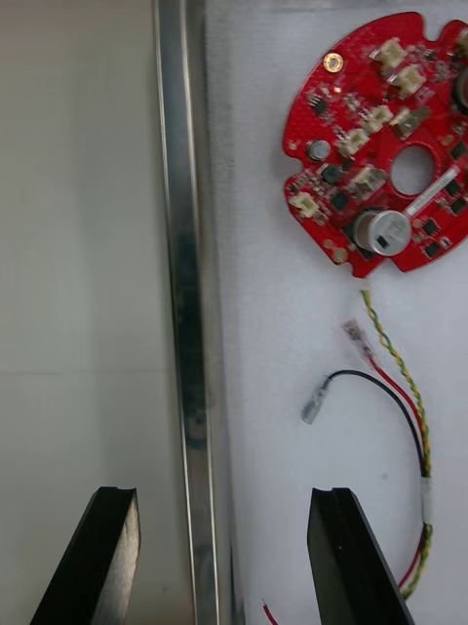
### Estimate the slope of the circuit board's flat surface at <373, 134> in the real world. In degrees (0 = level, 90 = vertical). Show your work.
Normal (right, down, forward): x=0.02, y=0.22, z=-0.97
Up: x=-0.04, y=0.20, z=-0.98
Result: 4 degrees.

